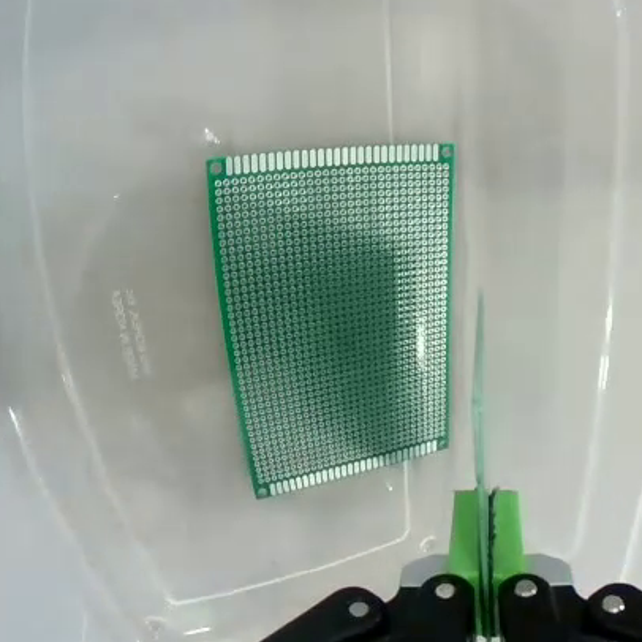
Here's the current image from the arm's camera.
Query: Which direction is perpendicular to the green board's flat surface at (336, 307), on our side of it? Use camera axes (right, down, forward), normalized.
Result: [0.25, 0.34, -0.91]
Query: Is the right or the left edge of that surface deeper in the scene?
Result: Right
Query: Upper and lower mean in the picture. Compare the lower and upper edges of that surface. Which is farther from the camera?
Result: Lower
